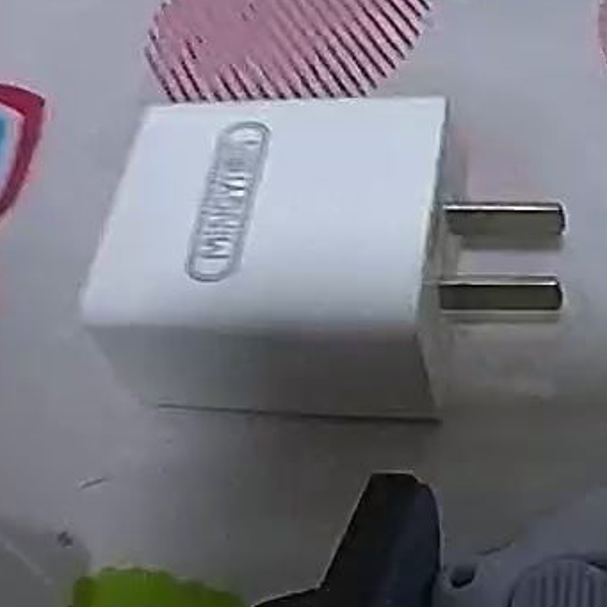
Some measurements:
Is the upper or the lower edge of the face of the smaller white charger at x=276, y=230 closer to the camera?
the lower edge
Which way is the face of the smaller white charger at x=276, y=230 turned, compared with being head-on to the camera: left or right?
left
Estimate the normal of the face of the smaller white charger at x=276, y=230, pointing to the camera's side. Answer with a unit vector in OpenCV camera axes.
(-0.23, -0.54, -0.81)
